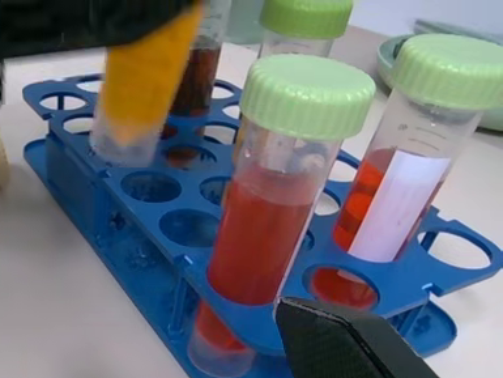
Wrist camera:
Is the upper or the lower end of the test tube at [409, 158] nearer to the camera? upper
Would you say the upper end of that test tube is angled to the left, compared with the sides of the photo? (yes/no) no
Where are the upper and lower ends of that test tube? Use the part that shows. [469, 37] and [359, 258]
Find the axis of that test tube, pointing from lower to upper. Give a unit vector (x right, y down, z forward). (0.18, -0.83, -0.53)
